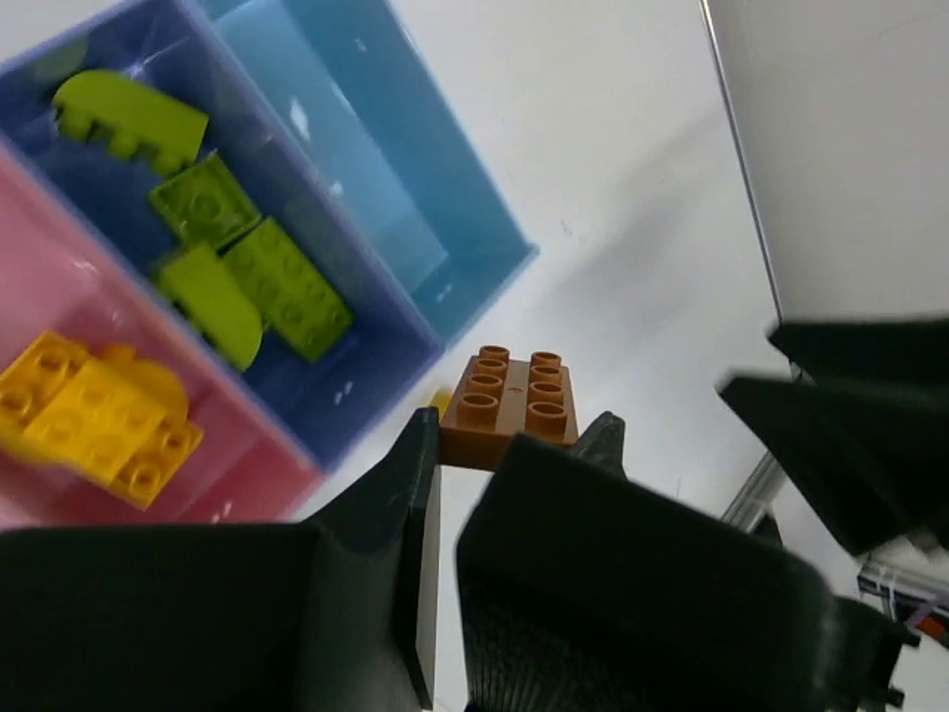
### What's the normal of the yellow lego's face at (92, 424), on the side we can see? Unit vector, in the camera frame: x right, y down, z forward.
x=0.61, y=0.04, z=-0.79

